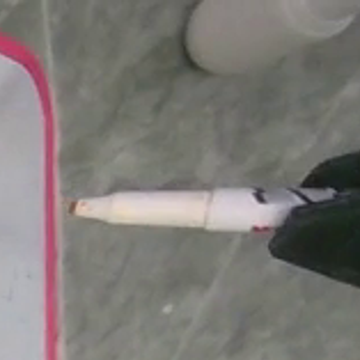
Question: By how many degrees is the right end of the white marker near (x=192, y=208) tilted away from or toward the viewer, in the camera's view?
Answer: toward by 9°

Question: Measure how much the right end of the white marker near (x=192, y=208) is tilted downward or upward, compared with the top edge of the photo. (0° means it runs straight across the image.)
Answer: 0°

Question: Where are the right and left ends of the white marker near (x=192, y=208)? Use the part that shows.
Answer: (x=331, y=208) and (x=70, y=208)

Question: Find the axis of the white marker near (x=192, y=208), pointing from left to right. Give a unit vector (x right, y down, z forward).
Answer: [0.98, 0.09, -0.17]

